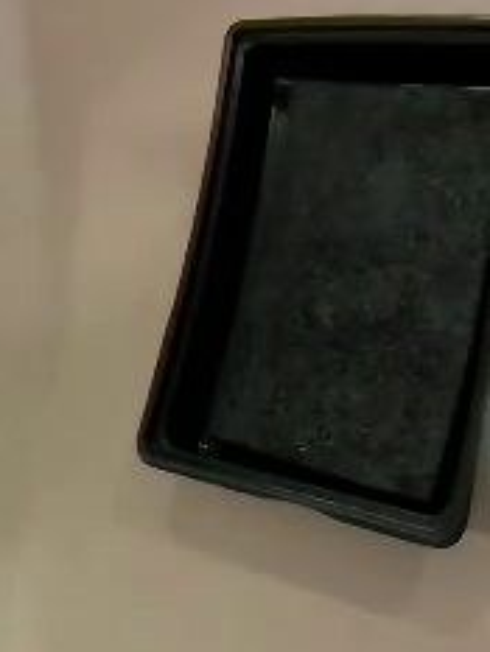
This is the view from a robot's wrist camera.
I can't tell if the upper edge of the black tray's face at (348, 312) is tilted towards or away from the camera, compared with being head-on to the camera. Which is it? Away
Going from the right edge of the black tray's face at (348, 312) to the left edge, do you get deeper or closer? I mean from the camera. Deeper
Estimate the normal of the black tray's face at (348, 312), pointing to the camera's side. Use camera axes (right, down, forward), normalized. x=-0.40, y=-0.33, z=-0.86
